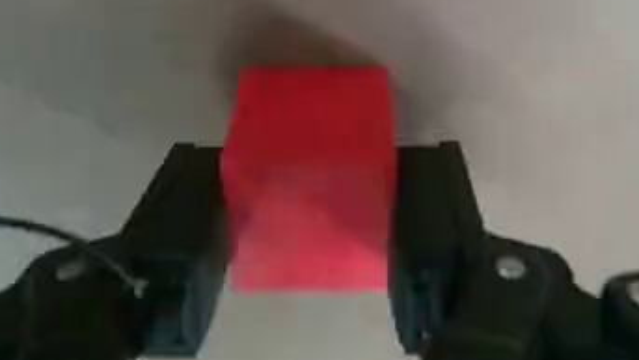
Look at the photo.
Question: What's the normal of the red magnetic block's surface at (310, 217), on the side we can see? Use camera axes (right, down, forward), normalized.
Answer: x=-0.04, y=0.59, z=-0.81

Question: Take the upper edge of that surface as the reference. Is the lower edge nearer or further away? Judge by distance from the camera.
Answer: further away

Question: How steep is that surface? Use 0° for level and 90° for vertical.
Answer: 5°

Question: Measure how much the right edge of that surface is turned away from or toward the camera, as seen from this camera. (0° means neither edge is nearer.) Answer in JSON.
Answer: {"direction": "toward", "degrees": 4}

